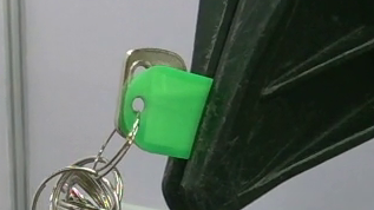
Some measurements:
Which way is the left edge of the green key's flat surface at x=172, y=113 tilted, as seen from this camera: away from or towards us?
towards
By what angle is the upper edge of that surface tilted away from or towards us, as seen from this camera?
towards by 3 degrees
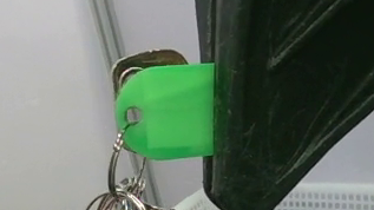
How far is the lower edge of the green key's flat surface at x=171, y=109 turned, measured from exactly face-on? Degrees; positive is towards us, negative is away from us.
5
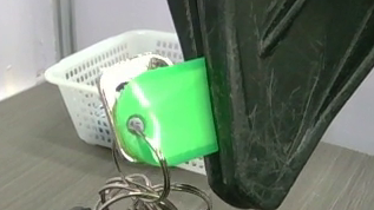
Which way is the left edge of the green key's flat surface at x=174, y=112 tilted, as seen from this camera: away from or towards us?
towards
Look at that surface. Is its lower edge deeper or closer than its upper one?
closer
